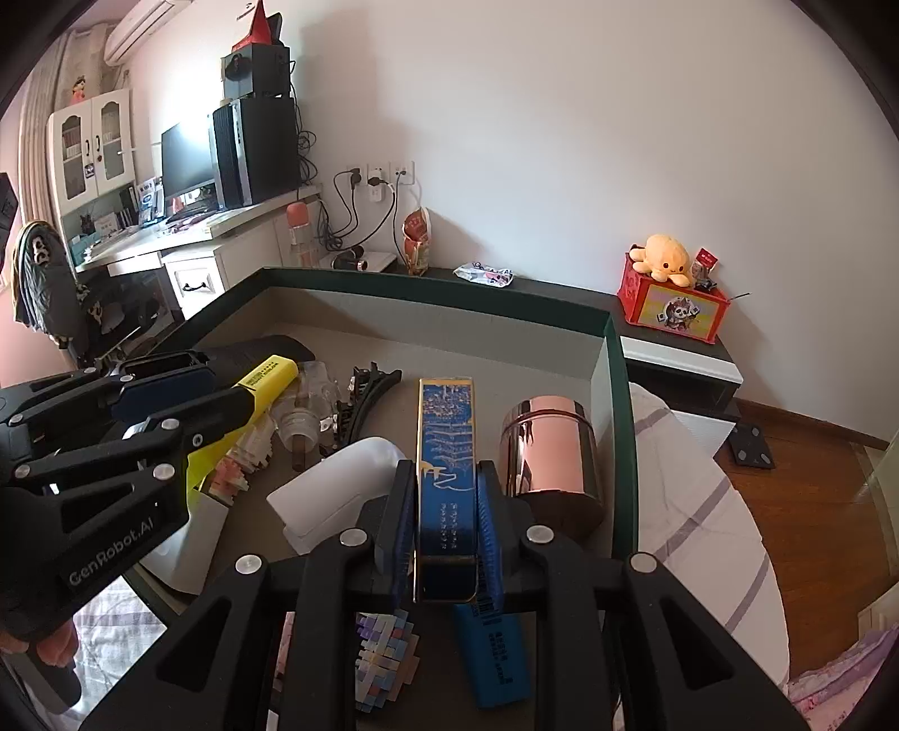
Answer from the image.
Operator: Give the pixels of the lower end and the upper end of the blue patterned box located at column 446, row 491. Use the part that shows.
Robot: column 445, row 603 and column 447, row 378
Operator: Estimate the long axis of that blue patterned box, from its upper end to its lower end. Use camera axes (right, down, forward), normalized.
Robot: x=0.00, y=0.75, z=-0.66
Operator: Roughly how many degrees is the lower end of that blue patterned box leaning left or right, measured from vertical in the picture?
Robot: 0°
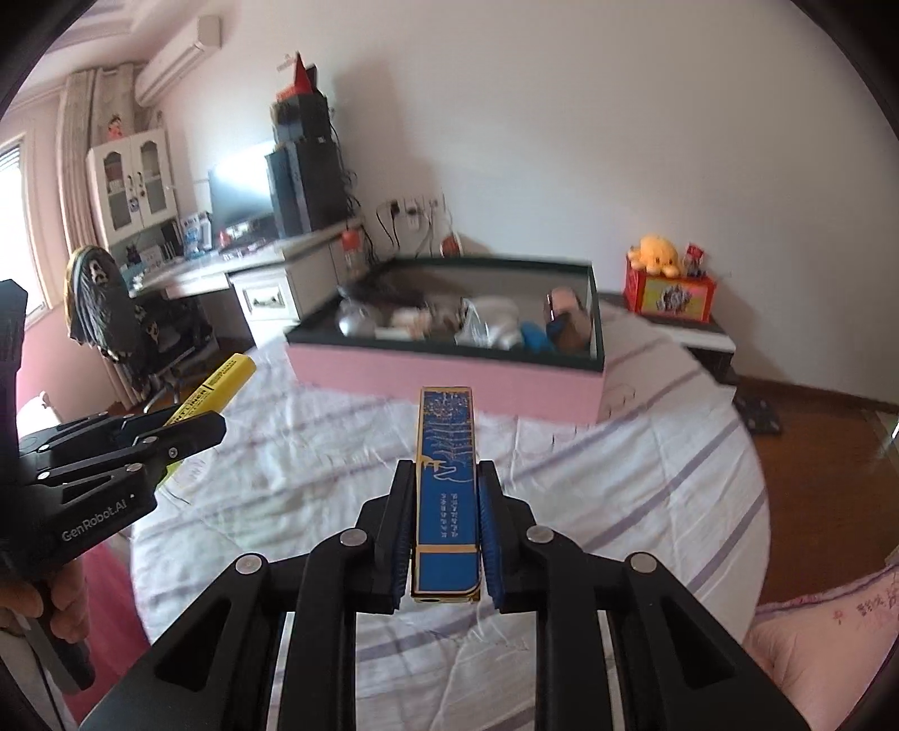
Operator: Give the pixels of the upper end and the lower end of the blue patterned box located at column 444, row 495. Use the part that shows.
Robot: column 448, row 387 and column 440, row 601
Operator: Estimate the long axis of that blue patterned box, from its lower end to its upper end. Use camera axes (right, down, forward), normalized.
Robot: x=0.02, y=-0.62, z=0.78
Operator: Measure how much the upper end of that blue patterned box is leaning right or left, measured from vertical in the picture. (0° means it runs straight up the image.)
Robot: right by 2°
